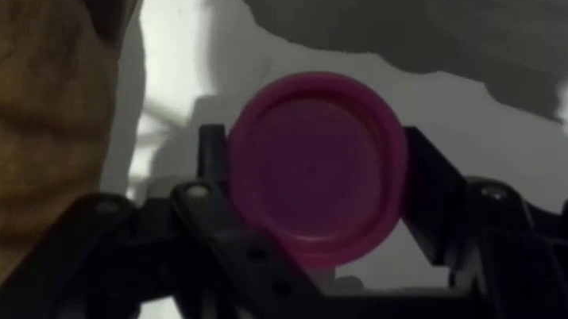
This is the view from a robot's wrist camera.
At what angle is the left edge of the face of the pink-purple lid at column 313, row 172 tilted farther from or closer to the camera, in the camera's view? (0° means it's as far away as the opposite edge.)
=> 0 deg
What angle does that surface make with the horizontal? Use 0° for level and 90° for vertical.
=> 24 deg
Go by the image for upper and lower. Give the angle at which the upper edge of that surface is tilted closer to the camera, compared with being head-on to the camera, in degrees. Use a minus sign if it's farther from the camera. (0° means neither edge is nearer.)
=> -7
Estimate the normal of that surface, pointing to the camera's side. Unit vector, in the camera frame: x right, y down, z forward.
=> (-0.04, -0.14, -0.99)
